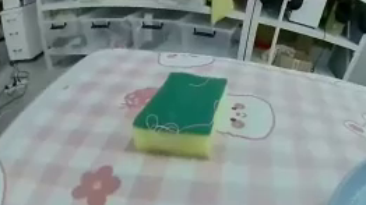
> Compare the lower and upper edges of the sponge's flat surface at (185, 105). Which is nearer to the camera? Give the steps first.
Normal (right, down, forward): [-0.05, -0.84, -0.54]
Result: lower
